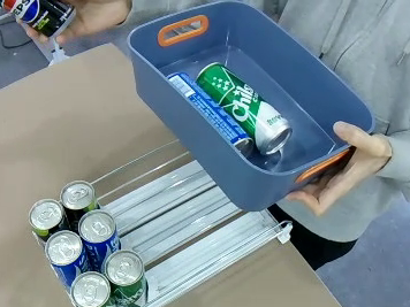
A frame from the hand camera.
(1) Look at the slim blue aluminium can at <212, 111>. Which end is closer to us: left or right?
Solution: Right.
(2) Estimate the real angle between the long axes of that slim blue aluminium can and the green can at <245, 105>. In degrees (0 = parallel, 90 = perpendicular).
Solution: 1°.
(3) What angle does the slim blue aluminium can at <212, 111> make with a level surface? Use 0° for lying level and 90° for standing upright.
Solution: 4°.
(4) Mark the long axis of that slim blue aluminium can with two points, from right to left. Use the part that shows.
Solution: <252, 151> and <172, 73>
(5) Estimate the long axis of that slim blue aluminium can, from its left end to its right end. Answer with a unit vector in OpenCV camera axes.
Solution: (0.63, 0.68, -0.38)
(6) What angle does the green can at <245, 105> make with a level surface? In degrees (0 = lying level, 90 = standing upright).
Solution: 3°.
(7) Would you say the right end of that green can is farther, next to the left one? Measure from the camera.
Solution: No.
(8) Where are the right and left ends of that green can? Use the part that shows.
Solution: <285, 144> and <204, 68>
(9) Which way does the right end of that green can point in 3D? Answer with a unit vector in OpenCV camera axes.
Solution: (0.63, 0.67, -0.39)
